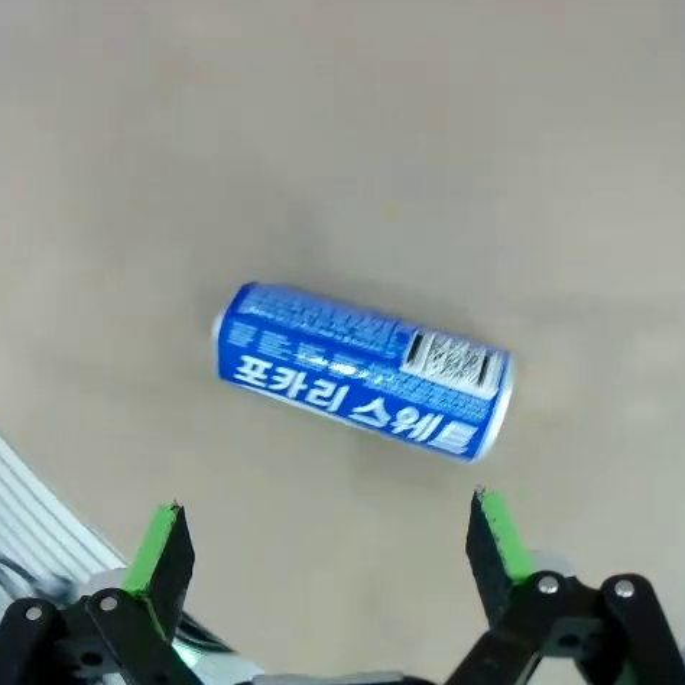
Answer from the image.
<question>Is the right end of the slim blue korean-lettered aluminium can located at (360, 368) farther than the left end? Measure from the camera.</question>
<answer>No.</answer>
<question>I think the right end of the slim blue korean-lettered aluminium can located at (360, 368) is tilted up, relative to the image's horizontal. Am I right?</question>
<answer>No.</answer>
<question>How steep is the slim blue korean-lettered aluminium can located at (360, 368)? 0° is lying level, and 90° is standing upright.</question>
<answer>0°.</answer>
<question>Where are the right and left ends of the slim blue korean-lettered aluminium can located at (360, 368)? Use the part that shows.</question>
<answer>(503, 418) and (217, 319)</answer>
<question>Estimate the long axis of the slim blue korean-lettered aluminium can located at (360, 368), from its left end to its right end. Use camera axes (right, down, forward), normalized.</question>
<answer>[0.93, 0.31, -0.18]</answer>
